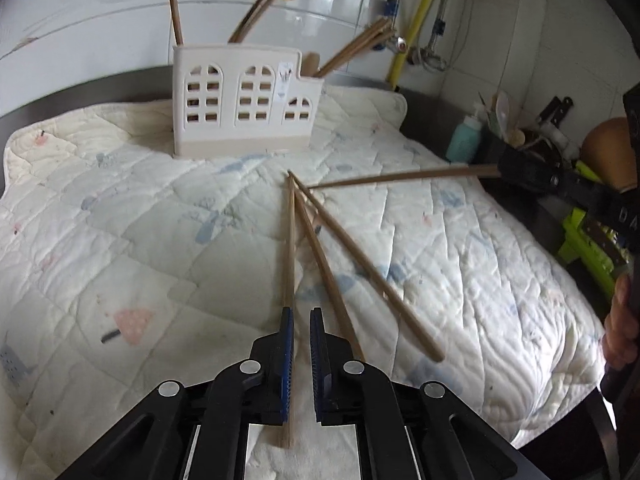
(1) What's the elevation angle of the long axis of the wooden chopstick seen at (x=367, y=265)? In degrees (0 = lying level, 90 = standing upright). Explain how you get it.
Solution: Ends: upper (x=288, y=172); lower (x=440, y=361)
Axis, lower to upper (right, down, forward): x=-0.49, y=-0.66, z=0.57
Up: x=0.21, y=-0.74, z=-0.64
Result: 1 deg
